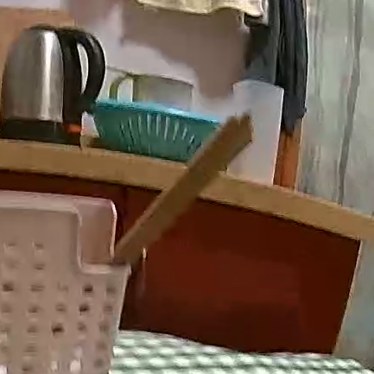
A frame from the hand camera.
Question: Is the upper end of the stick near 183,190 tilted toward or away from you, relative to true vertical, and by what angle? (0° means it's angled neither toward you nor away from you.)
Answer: 12 degrees toward

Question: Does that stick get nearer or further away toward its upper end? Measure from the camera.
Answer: nearer

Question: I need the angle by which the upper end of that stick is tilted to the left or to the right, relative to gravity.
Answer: 33 degrees right

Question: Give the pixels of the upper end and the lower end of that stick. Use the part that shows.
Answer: 250,116 and 115,264

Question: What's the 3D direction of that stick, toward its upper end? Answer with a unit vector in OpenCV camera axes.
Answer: (0.66, -0.73, -0.18)

